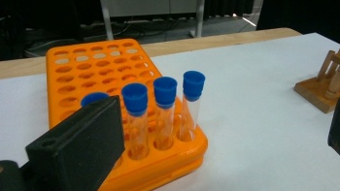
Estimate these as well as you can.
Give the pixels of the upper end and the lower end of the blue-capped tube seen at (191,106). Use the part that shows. (195,71) and (186,141)
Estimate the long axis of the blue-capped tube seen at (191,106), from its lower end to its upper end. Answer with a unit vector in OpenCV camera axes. (0.02, -0.72, -0.69)
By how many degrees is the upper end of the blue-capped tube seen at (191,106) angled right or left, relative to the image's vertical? Right by 7°.
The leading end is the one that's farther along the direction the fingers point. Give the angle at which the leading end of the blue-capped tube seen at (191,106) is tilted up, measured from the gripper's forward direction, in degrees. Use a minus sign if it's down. -64
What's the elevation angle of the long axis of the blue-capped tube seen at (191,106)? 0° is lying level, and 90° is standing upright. 85°.
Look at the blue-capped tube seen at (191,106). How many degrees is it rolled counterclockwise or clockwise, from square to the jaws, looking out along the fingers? Clockwise by 8°.
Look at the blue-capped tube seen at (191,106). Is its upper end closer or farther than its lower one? Closer.
